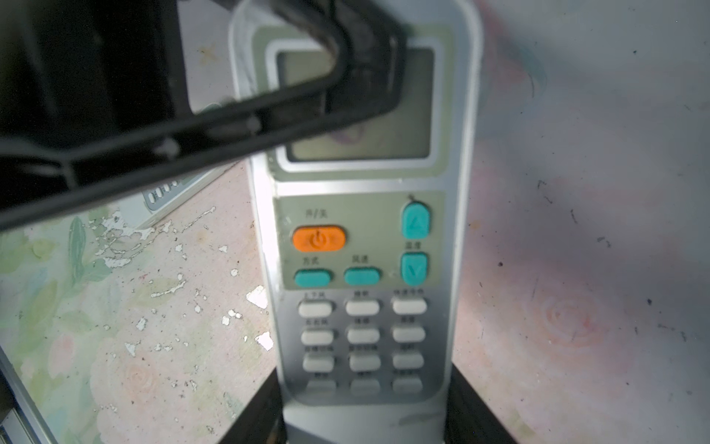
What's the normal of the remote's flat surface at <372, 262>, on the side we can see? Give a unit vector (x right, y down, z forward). x=-0.03, y=0.22, z=-0.97
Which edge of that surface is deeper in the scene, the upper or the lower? the lower edge
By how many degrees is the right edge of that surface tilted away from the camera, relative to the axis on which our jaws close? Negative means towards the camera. -1
